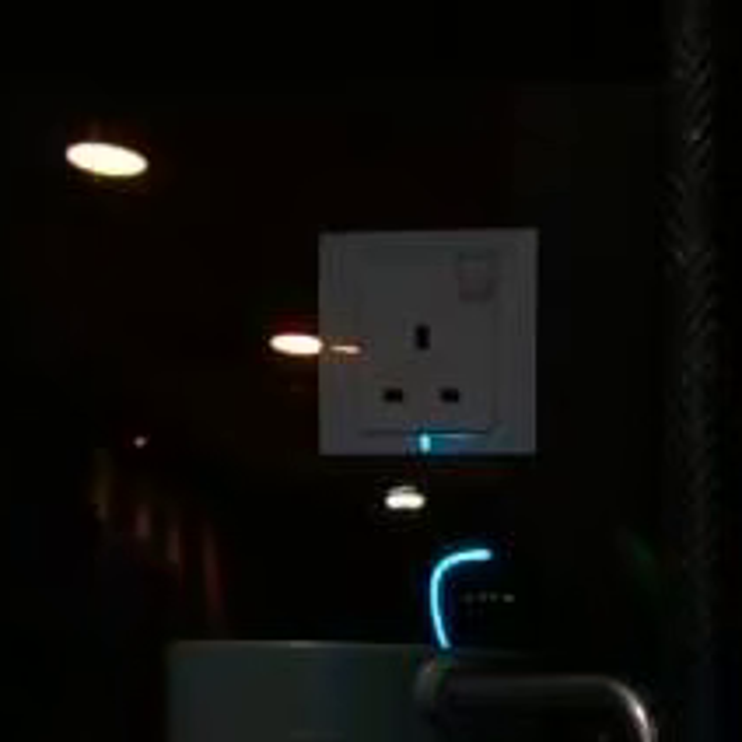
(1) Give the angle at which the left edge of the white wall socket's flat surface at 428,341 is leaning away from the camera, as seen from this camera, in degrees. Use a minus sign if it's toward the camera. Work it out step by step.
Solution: Normal (right, down, forward): x=-0.24, y=-0.21, z=-0.95
Result: 12
